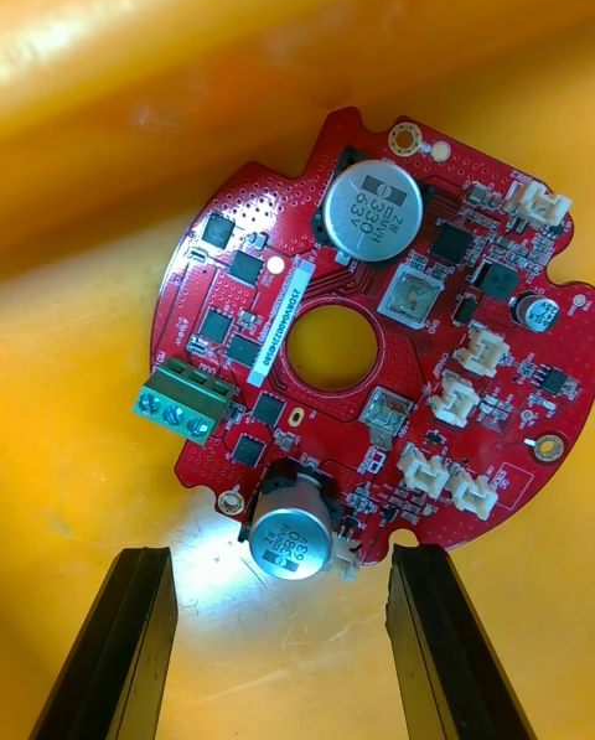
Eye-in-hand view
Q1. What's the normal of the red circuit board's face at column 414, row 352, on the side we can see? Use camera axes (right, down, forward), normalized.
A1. (-0.06, 0.35, -0.93)

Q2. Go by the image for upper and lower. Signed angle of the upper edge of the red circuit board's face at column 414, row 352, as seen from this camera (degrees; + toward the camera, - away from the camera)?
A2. 19

